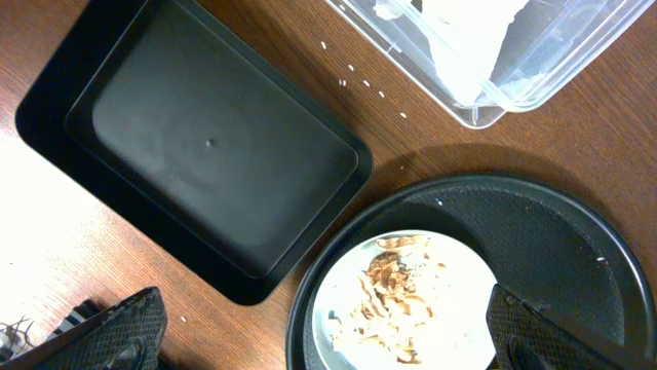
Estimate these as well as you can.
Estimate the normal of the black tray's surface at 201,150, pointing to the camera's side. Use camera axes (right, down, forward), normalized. [-0.01, 0.13, -0.99]
